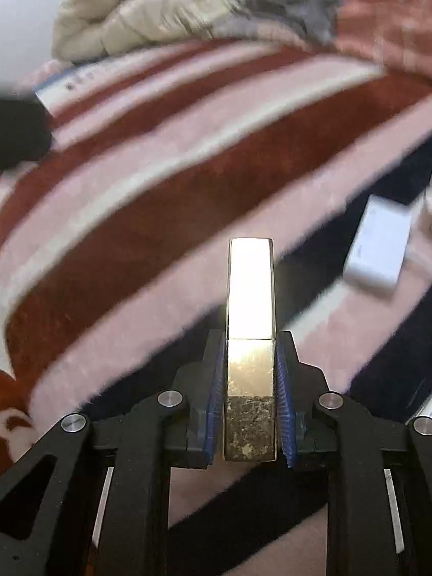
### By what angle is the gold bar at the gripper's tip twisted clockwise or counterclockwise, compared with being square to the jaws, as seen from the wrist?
counterclockwise by 1 degree

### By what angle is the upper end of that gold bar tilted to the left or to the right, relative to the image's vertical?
to the left by 1 degree

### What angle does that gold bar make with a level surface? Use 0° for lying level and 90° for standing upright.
6 degrees

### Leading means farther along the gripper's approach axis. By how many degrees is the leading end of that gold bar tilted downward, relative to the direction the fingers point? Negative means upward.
-47

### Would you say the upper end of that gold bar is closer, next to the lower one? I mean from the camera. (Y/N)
N

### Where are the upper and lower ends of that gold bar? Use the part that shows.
[249, 238] and [252, 461]

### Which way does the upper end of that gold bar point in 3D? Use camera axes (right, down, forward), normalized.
[0.03, -0.92, 0.40]

